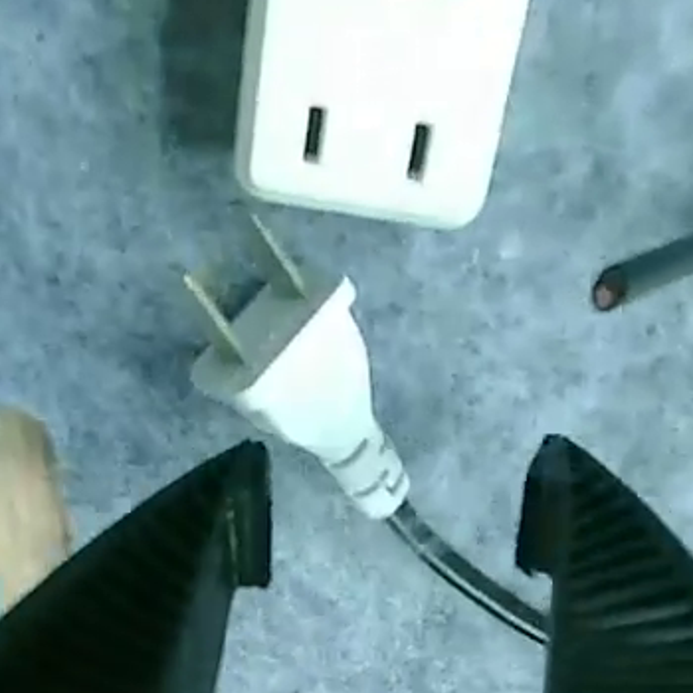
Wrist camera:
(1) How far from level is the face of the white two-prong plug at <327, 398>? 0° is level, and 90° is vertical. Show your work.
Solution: Normal (right, down, forward): x=0.56, y=0.34, z=-0.75
Up: x=-0.04, y=0.48, z=-0.88
Result: 37°
